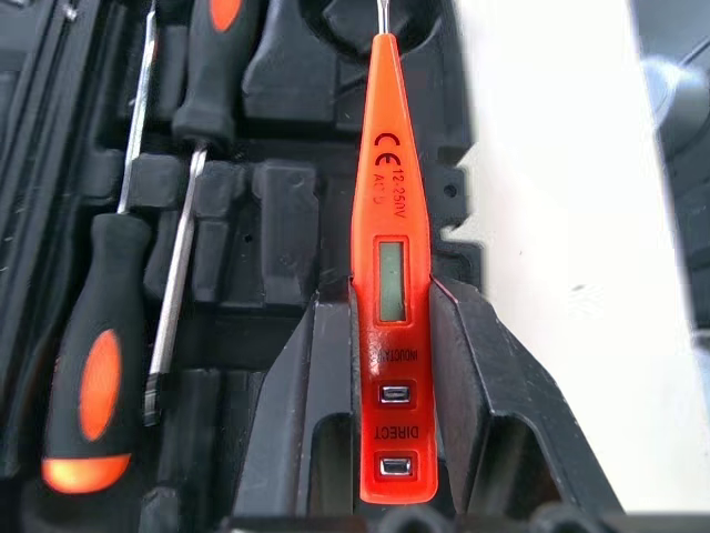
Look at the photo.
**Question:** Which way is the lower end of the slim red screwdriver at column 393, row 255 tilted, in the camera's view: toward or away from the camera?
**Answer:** Toward

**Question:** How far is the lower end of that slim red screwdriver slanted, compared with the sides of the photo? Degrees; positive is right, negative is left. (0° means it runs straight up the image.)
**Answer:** 2

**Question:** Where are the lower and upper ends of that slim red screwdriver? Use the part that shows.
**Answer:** column 401, row 503 and column 383, row 0

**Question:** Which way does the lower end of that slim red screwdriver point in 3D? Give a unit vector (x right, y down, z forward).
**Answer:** [0.02, 0.99, -0.15]

